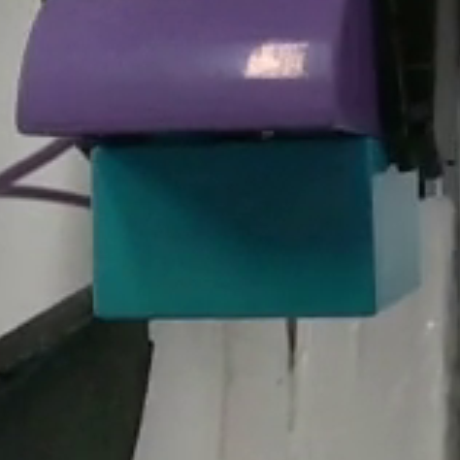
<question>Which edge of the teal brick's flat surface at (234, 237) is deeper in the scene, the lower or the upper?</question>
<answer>the lower edge</answer>
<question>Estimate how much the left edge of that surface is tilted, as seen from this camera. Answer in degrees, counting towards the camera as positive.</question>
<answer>-9</answer>
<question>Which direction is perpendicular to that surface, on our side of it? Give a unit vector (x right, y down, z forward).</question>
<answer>(-0.15, 0.18, -0.97)</answer>
